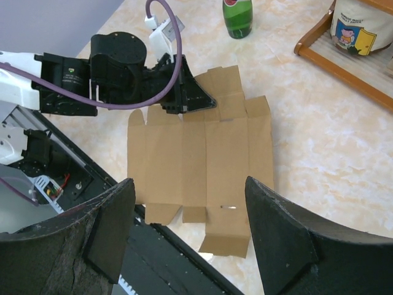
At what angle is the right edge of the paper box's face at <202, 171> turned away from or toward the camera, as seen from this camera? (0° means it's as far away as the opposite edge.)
Toward by 15°

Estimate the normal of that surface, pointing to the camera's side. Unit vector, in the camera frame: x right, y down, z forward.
(-0.29, -0.12, -0.95)

